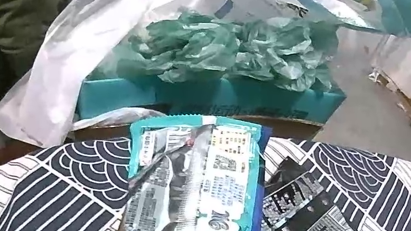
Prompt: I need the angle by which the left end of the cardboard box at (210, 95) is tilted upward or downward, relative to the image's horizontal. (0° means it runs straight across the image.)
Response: upward by 3 deg

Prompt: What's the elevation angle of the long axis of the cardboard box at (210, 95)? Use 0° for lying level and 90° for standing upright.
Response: 2 deg

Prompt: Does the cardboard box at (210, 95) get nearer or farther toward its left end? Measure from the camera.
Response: nearer

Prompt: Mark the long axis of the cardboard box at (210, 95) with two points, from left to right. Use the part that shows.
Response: (76, 101) and (342, 117)

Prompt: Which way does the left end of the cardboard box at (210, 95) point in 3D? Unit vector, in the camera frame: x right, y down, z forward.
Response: (-0.92, -0.03, -0.39)

